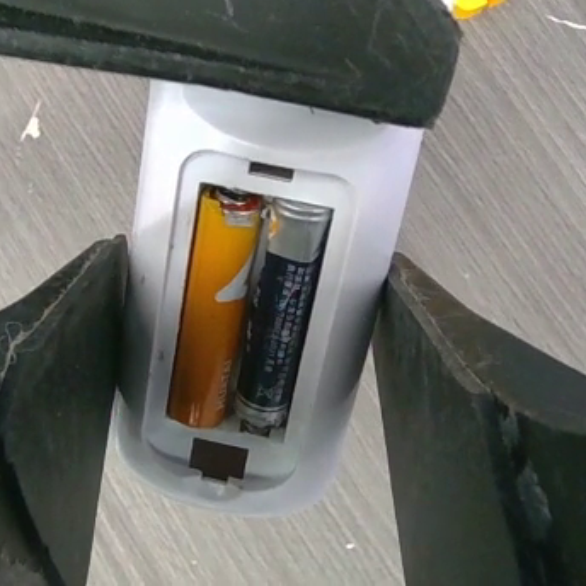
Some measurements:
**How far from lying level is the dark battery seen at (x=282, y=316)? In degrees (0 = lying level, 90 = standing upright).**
22°

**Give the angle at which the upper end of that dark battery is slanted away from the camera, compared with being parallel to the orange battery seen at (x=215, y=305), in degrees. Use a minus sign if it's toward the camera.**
0

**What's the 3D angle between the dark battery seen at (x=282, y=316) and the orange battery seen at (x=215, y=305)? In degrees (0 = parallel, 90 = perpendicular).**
2°

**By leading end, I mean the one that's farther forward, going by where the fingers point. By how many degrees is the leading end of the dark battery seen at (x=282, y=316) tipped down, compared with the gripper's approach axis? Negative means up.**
-55

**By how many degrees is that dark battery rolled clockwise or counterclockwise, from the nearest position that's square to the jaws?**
Clockwise by 13°

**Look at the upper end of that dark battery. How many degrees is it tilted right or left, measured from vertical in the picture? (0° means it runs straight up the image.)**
Right by 12°

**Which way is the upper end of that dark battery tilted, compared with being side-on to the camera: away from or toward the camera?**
Toward

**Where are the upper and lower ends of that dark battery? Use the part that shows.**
(x=306, y=204) and (x=256, y=434)

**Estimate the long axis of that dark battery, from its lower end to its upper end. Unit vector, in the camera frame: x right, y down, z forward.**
(0.20, -0.89, -0.40)

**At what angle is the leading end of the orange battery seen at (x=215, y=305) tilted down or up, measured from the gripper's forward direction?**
Up by 54°

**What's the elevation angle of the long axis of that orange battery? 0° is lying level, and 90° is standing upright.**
21°

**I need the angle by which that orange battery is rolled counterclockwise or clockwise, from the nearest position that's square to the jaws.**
Clockwise by 11°

